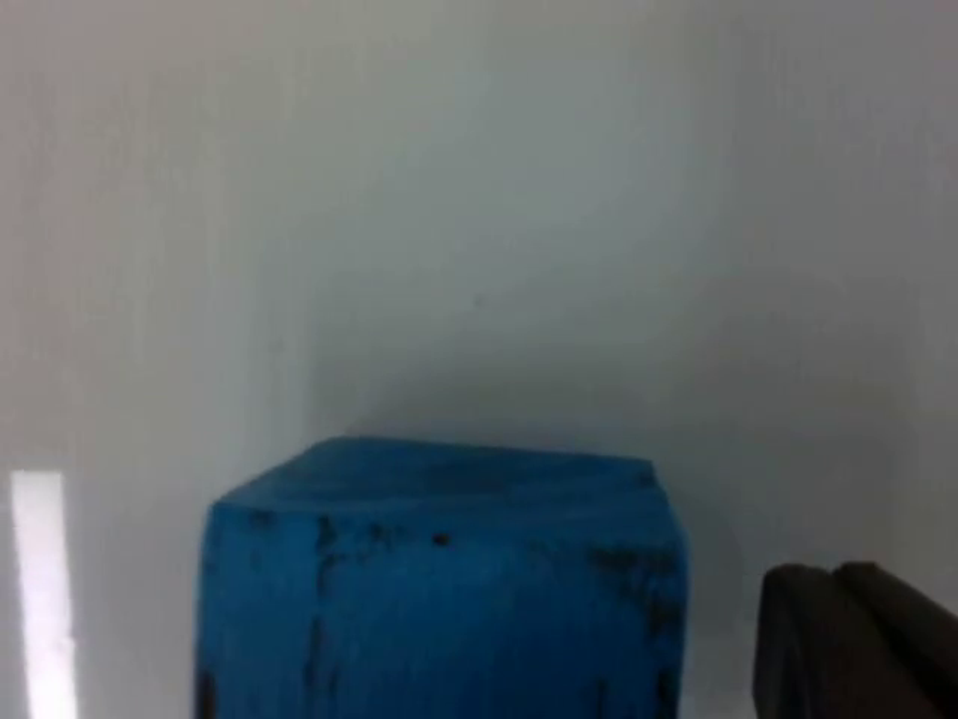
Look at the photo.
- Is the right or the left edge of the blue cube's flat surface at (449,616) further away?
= The left edge.
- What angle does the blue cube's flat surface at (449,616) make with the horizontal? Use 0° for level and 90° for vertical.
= 3 deg.
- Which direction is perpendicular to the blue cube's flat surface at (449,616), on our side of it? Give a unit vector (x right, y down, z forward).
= x=-0.13, y=-0.04, z=-0.99
